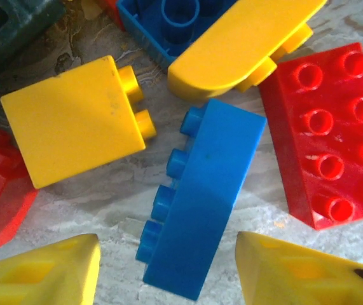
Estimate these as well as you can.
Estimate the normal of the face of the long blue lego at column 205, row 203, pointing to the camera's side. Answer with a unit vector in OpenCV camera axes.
x=0.05, y=0.05, z=-1.00
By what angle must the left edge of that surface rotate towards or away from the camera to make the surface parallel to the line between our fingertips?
Turn it 1° towards the camera.
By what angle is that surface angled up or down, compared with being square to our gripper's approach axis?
23° up.
